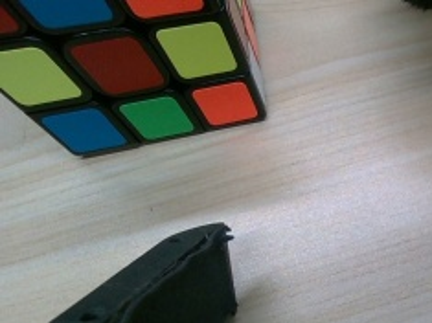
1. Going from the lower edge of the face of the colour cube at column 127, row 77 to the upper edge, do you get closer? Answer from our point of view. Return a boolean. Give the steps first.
Normal (right, down, forward): (0.01, 0.76, -0.65)
Result: True
